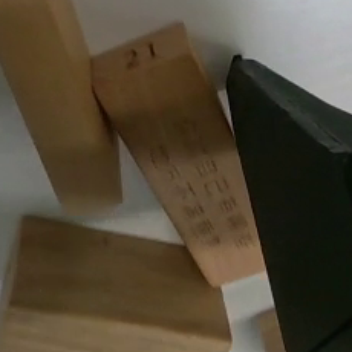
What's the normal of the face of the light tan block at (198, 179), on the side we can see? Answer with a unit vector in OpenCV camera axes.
x=0.11, y=0.66, z=-0.75

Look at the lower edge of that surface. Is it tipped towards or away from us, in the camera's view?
Away

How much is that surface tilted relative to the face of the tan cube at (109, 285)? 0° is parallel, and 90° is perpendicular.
84°

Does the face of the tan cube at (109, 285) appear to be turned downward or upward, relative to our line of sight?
Up

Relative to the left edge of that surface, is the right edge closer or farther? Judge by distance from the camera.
Farther

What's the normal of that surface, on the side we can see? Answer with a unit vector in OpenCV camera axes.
x=0.23, y=-0.67, z=-0.70

